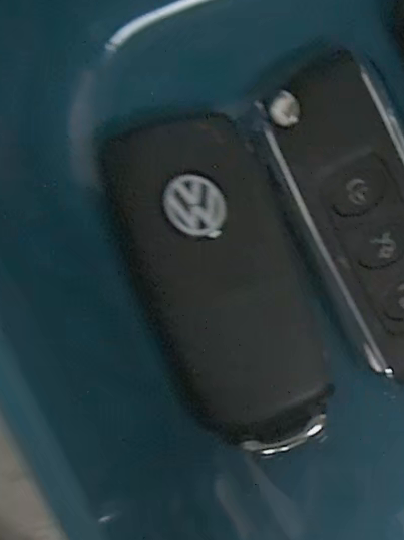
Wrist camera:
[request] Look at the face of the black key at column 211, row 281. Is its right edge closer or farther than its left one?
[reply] Closer.
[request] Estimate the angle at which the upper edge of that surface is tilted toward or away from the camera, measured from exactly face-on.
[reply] Away from the camera by 7°.
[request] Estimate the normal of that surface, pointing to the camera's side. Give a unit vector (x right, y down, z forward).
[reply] [-0.18, -0.13, -0.97]
